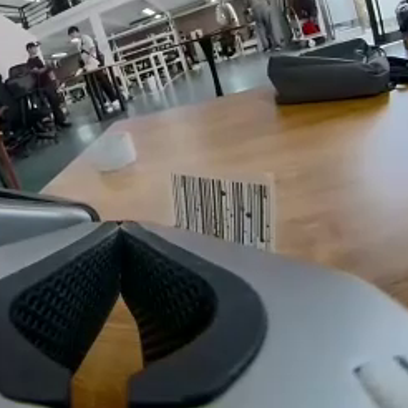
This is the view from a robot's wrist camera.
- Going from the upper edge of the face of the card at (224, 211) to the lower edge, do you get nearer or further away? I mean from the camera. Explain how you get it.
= Normal (right, down, forward): [-0.54, 0.36, -0.76]
Result: Further away
